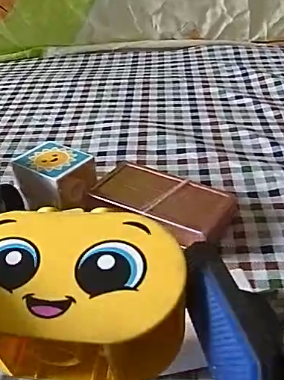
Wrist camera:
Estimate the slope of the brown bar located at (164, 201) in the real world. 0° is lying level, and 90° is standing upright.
1°.

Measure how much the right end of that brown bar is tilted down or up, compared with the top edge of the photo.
23° down.

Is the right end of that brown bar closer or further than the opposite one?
Closer.

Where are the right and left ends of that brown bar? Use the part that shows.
(230, 229) and (97, 172)

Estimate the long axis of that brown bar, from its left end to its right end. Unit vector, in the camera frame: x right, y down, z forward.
x=0.78, y=0.34, z=-0.52

